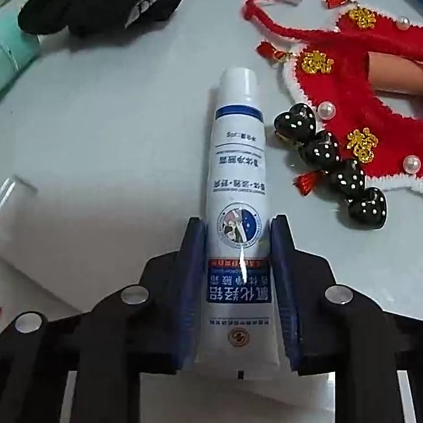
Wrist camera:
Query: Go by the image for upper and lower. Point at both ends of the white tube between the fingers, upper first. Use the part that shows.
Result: (x=241, y=67) and (x=234, y=380)
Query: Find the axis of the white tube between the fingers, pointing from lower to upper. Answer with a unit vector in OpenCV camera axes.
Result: x=0.05, y=-0.96, z=0.27
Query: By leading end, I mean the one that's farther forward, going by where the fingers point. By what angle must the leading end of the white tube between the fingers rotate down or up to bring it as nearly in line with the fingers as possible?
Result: Turn it down by 48°.
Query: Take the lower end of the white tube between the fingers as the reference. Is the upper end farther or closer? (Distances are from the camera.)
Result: Farther.
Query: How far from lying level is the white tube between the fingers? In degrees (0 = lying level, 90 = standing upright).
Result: 5°.
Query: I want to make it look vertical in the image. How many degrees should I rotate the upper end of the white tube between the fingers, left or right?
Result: Turn it left by 1°.
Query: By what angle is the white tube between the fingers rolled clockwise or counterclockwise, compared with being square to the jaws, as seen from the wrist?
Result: Clockwise by 1°.
